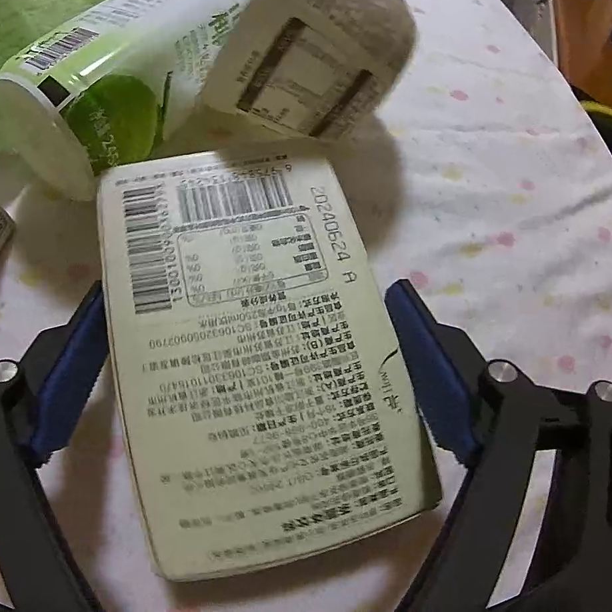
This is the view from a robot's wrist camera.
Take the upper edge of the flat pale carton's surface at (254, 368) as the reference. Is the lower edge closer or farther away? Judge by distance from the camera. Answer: closer
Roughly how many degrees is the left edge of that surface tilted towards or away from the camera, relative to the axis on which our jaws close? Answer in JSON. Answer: {"direction": "towards", "degrees": 3}
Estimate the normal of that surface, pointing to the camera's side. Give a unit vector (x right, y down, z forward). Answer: (0.19, -0.29, -0.94)
